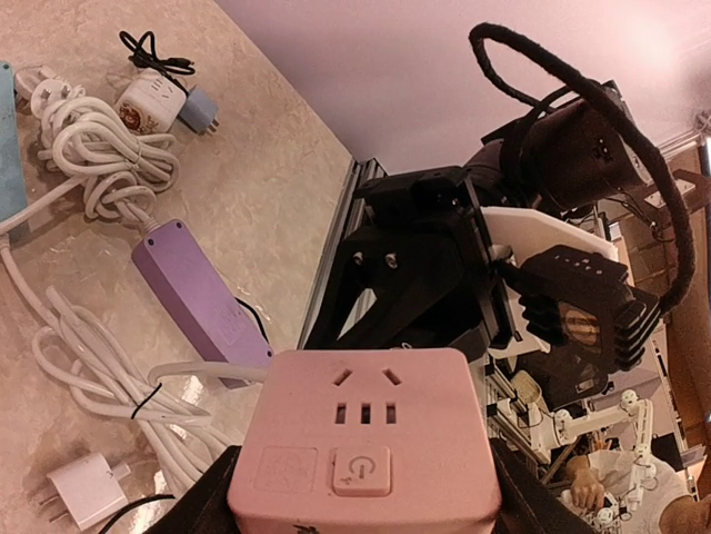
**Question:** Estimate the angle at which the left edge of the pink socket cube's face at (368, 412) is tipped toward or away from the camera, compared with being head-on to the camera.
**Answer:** 0 degrees

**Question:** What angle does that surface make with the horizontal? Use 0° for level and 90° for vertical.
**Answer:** 58 degrees

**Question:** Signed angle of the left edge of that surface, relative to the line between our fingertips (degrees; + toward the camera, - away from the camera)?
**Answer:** 0

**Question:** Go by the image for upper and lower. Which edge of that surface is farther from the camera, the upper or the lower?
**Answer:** upper

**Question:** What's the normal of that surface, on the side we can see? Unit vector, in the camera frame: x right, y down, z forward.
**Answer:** [-0.03, -0.89, -0.45]

